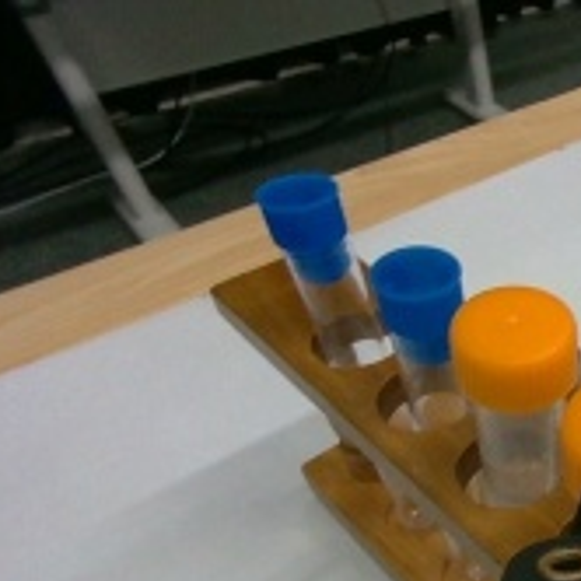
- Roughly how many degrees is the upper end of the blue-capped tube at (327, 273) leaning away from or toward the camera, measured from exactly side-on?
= 35° toward.
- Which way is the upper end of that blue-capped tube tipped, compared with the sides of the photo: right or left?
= Left.
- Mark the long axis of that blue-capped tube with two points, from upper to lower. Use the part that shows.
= (288, 175) and (363, 364)
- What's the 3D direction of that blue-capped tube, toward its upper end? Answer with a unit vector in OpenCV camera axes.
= [-0.29, -0.77, -0.57]
